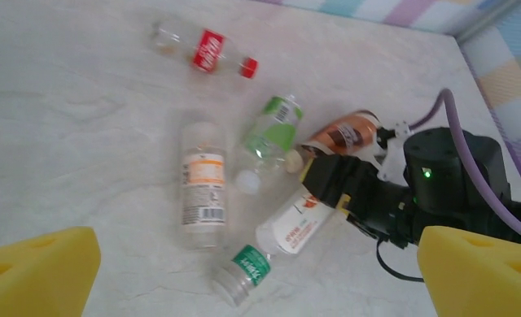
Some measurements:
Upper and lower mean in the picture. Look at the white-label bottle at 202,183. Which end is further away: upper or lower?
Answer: Upper
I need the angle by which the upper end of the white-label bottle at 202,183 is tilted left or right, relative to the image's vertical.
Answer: 0°
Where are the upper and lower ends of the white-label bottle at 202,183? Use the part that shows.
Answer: 203,122 and 202,247
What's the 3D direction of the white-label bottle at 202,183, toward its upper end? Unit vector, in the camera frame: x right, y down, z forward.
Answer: (-0.07, -0.94, 0.33)
